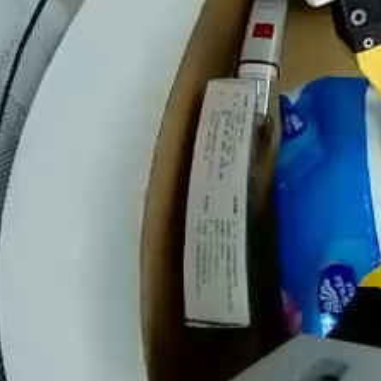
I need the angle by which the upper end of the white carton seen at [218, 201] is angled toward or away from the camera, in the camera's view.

21° away from the camera

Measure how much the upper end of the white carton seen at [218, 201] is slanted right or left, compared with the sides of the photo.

4° right

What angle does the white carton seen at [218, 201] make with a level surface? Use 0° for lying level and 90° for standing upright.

0°

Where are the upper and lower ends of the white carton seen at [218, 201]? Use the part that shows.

[237, 76] and [219, 327]

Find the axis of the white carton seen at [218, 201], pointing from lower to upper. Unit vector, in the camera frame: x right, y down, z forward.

(0.16, -0.93, 0.34)

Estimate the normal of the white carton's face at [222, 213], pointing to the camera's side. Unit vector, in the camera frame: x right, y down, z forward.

(-0.20, -0.37, -0.91)

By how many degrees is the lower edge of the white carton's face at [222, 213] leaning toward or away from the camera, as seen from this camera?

18° toward the camera

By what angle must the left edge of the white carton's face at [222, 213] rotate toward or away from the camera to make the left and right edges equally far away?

Turn it 8° toward the camera

